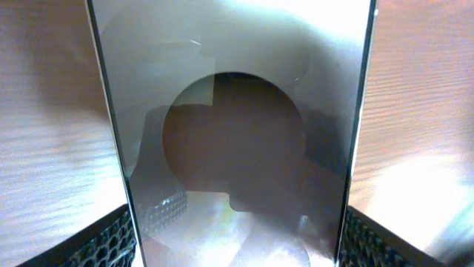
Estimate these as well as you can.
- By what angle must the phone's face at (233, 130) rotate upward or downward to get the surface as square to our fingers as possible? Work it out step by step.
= Normal (right, down, forward): (-0.02, 0.33, -0.94)
Fingers: (0.01, -0.44, 0.90)
Result: Turn it downward by 7°
